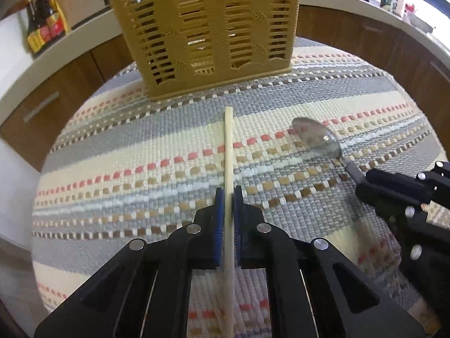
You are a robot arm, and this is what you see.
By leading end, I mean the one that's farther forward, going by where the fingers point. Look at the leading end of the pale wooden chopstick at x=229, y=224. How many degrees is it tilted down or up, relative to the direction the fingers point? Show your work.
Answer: Ends: upper x=228, y=106; lower x=229, y=337
Axis, lower to upper (right, down, forward): [0.01, -0.90, 0.43]
Fingers: [0.01, -0.37, 0.93]
Result: Up by 42 degrees
